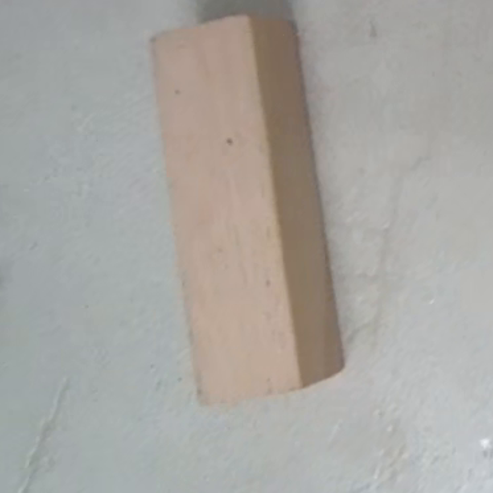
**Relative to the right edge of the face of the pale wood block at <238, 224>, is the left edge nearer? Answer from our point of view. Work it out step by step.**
Normal (right, down, forward): (-0.61, 0.09, -0.79)
Result: No.

